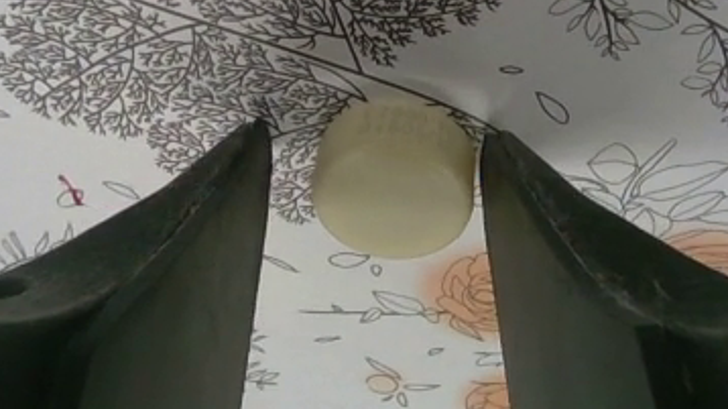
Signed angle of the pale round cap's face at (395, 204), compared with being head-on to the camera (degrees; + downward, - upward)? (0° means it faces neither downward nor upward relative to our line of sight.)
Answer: 43
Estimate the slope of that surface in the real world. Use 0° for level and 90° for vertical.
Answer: 2°
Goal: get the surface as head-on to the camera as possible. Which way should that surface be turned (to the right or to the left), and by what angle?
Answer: Turn it right by 3°
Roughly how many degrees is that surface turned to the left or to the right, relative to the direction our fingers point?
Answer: Left by 3°
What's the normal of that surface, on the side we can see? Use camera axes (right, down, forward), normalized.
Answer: [-0.07, 0.68, -0.73]
